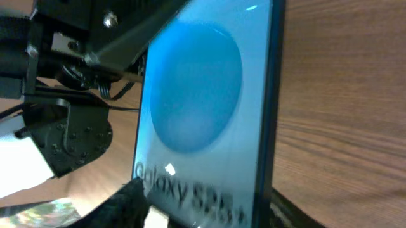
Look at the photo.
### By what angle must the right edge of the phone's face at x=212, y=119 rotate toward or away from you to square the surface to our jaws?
Turn it away from me by 43 degrees

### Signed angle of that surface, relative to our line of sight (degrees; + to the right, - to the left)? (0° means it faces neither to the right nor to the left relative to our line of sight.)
-41

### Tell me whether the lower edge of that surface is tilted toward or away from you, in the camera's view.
Toward me

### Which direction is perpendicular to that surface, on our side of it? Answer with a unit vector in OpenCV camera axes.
[-0.68, -0.13, -0.72]

